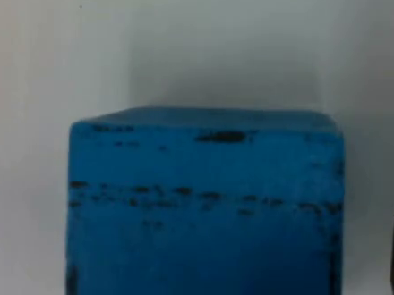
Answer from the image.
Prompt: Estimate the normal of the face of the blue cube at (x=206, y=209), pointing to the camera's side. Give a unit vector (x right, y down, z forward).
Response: (-0.18, 0.07, -0.98)

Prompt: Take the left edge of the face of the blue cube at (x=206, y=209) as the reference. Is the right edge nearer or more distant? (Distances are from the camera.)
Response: Nearer

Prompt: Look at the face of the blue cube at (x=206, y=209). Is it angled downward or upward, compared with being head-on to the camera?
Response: Down

